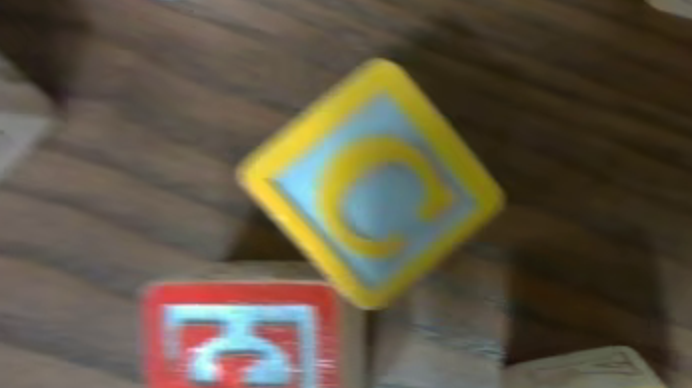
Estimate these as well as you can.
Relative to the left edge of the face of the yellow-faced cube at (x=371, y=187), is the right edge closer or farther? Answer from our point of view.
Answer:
closer
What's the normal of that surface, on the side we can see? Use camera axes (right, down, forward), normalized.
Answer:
[-0.19, 0.02, -0.98]
